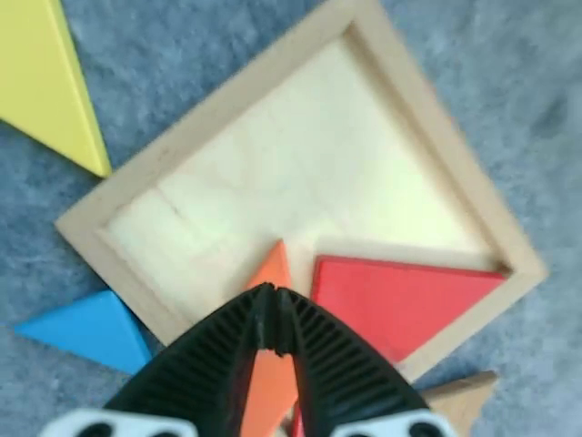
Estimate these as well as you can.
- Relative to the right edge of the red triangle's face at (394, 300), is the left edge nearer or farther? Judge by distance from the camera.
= nearer
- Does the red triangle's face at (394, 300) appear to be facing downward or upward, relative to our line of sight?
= down
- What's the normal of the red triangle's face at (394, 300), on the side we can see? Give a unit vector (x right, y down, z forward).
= x=0.09, y=0.17, z=-0.98
